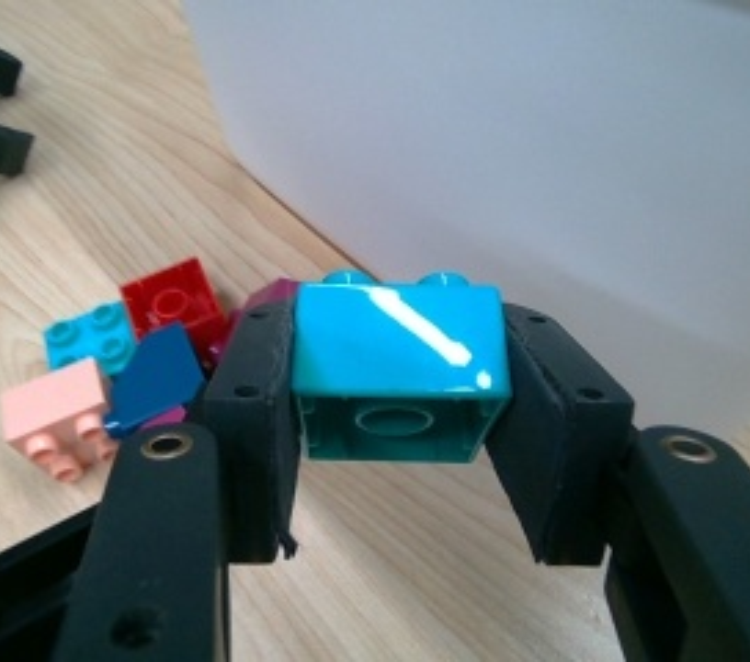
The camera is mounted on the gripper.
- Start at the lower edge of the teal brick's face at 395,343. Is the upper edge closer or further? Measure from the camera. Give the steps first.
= Normal (right, down, forward): [-0.02, -0.47, -0.88]
Result: further
